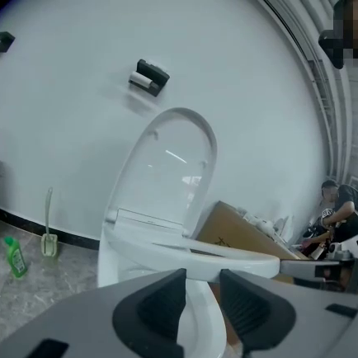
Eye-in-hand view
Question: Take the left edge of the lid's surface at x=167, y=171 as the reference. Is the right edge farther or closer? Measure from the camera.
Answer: farther

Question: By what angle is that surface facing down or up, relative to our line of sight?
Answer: 2° down

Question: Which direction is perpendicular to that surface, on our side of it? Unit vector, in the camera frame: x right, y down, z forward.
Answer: (0.41, 0.09, -0.91)

